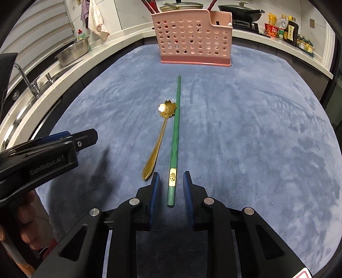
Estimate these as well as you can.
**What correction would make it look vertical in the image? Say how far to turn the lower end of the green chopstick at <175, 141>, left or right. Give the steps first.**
Ends: lower <170, 207>; upper <179, 75>
Result: Turn it 4° right

